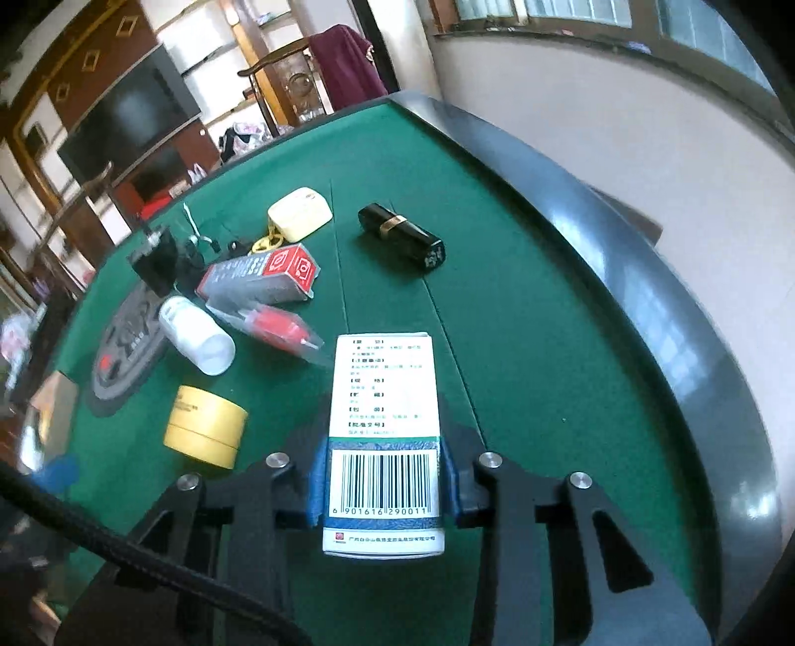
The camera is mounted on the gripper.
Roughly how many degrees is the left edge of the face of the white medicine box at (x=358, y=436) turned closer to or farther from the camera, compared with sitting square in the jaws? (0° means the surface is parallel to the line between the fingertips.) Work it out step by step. Normal (right, down, forward): (-0.03, -0.60, -0.80)
Line between the fingertips: (1.00, 0.00, 0.05)
Result: 5 deg farther from the camera
